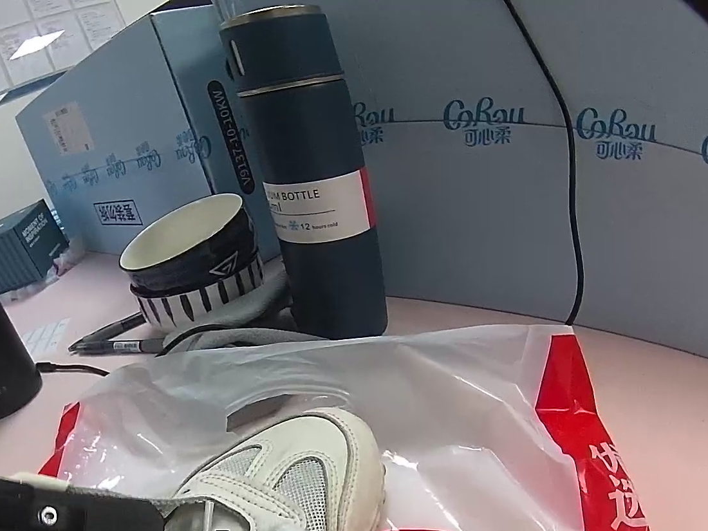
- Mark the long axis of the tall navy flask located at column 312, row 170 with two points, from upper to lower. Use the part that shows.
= column 261, row 9 and column 348, row 339
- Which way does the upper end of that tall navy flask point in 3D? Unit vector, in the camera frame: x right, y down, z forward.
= [-0.15, -0.91, -0.40]
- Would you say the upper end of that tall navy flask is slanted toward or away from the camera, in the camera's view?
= Toward the camera
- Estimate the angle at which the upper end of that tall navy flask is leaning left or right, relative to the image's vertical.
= 15° left
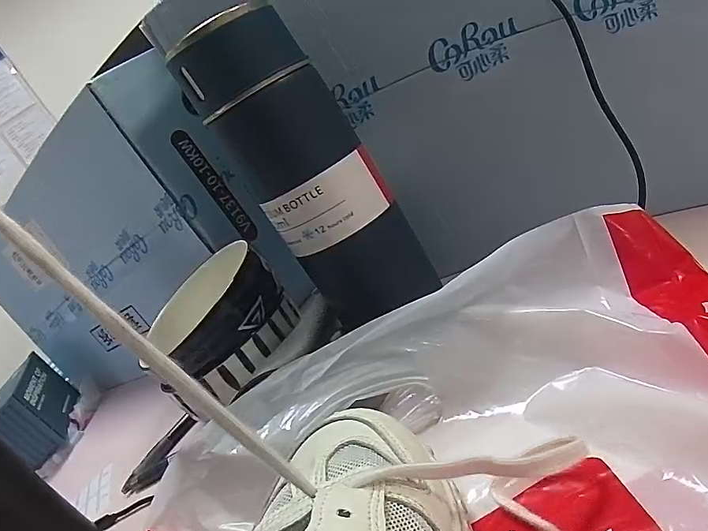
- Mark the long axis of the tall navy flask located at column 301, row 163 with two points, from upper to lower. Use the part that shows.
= column 211, row 17 and column 390, row 316
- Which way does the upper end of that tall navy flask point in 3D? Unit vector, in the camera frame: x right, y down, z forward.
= [-0.48, -0.83, -0.30]
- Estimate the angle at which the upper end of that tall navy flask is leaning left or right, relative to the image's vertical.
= 31° left
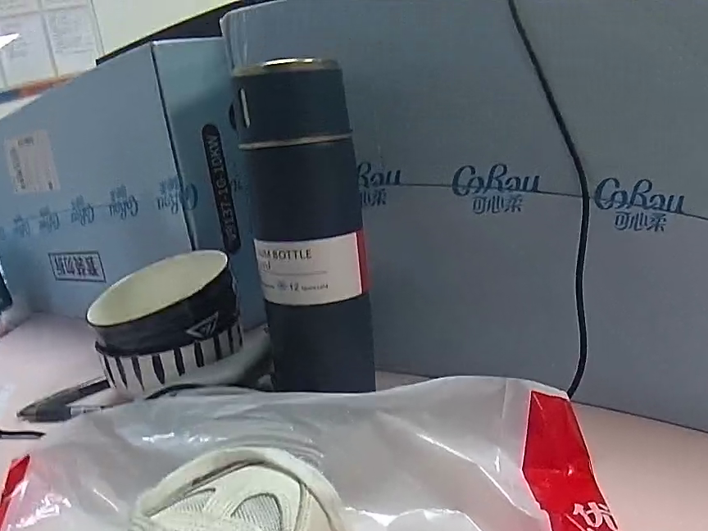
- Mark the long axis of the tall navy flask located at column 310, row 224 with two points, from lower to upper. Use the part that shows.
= column 331, row 394 and column 283, row 59
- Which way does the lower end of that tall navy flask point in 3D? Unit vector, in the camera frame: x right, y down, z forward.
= [0.09, 0.97, 0.25]
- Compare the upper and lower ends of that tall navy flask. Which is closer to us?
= The upper end
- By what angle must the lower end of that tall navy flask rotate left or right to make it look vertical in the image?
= Turn it 8° left
